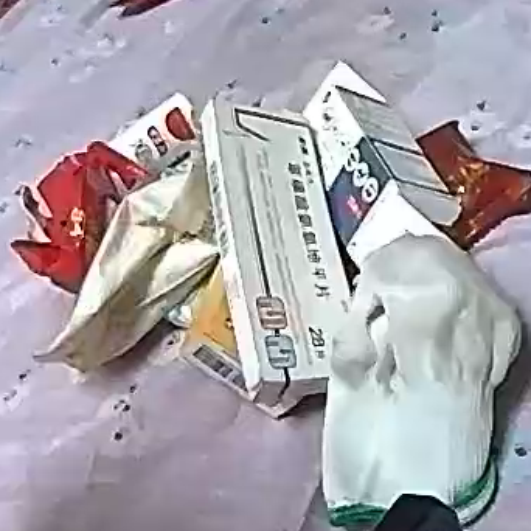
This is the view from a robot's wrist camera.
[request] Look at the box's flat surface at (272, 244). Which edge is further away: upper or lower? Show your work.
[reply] Normal (right, down, forward): x=0.45, y=-0.46, z=-0.77
Result: Upper.
